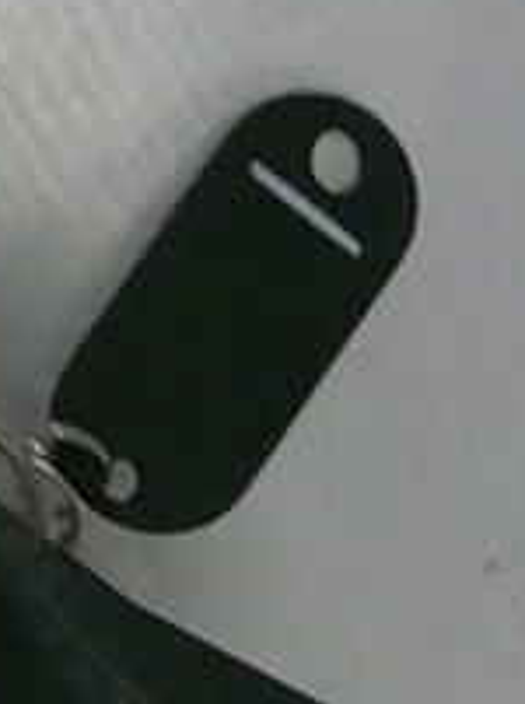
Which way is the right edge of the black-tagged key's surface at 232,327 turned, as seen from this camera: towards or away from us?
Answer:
away from us
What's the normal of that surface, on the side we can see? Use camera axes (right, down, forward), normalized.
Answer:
(0.29, 0.18, -0.94)
